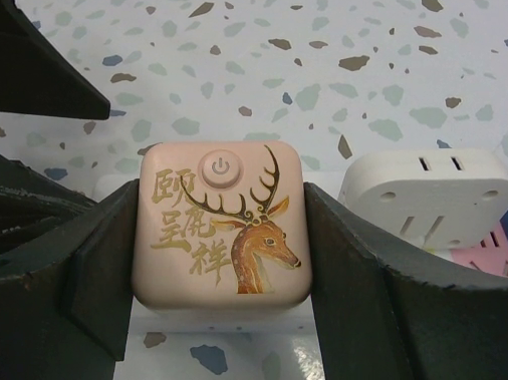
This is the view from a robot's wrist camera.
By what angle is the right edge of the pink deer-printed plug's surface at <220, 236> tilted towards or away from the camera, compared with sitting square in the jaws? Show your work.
Normal (right, down, forward): x=0.06, y=-0.36, z=-0.93
Line between the fingertips: x=1.00, y=0.00, z=0.07
Result: 0 deg
